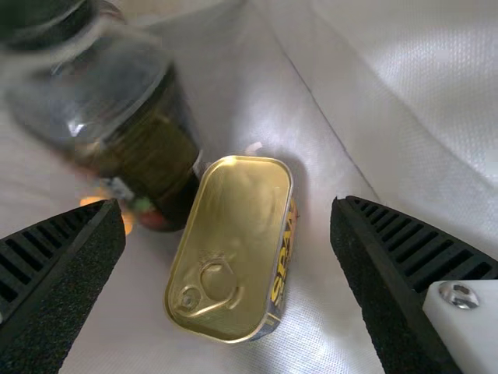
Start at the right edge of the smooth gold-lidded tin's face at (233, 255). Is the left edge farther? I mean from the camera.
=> Yes
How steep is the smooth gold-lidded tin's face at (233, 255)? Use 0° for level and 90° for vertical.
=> 2°
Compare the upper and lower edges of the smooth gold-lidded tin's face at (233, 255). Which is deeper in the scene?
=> Upper
